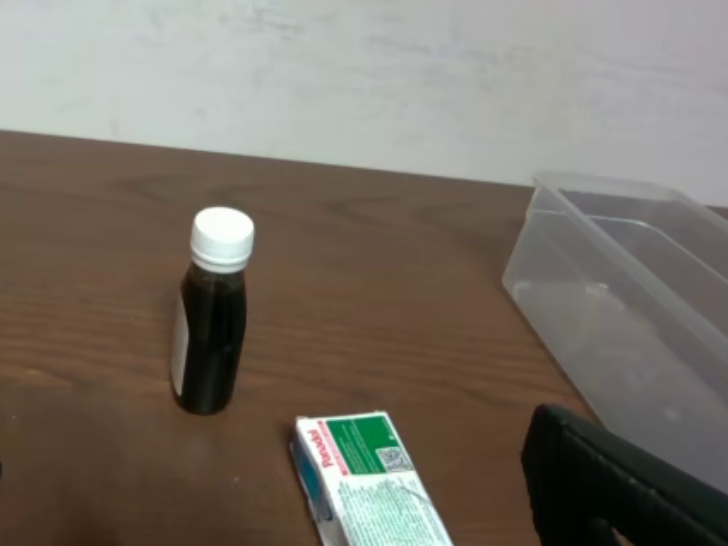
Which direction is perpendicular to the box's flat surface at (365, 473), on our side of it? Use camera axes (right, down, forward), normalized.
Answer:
[0.21, -0.84, -0.51]
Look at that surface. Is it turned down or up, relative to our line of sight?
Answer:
Up
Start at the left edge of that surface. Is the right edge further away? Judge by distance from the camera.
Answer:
Yes
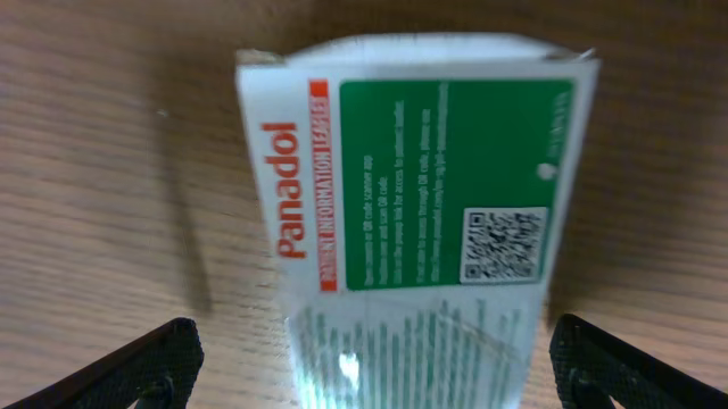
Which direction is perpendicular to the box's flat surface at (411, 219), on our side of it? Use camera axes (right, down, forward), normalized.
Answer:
[-0.02, 0.32, -0.95]
